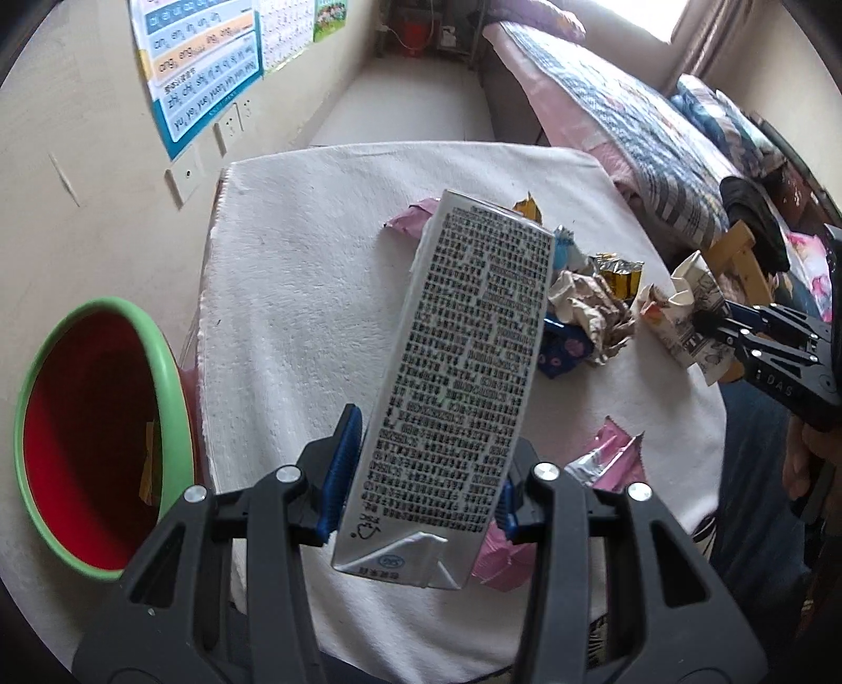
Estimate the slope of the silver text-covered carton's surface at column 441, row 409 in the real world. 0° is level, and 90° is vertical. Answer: 14 deg.
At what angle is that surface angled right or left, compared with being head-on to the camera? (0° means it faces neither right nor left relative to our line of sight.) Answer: 10 deg right.
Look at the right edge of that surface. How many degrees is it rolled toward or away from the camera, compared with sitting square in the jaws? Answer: 5 deg away.
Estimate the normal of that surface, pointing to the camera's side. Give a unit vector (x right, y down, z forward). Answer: x=0.10, y=-0.18, z=-0.98
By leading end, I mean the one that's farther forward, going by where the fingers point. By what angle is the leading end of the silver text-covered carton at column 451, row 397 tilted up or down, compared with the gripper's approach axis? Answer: 61 deg up.
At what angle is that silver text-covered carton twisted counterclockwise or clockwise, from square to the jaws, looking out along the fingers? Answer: 17 deg clockwise.
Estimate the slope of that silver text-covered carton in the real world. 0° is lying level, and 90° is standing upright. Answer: 14 deg.
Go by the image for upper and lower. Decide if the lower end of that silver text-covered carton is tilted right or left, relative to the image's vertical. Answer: Left.
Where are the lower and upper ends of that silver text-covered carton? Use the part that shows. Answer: column 392, row 589 and column 497, row 199
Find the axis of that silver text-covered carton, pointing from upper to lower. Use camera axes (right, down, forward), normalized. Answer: x=-0.27, y=0.94, z=-0.20
